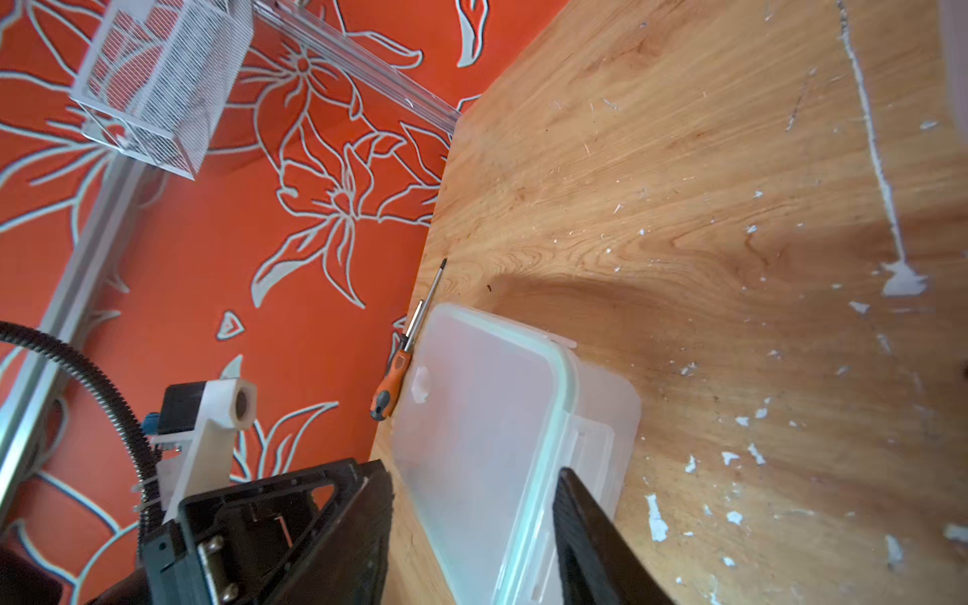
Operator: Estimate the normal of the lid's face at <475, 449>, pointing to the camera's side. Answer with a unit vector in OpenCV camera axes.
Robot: (-0.82, -0.30, -0.49)
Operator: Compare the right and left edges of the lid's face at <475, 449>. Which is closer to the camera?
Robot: right
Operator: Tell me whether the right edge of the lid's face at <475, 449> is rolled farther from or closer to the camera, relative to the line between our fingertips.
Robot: closer
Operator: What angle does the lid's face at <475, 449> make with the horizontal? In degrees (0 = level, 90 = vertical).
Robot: 1°
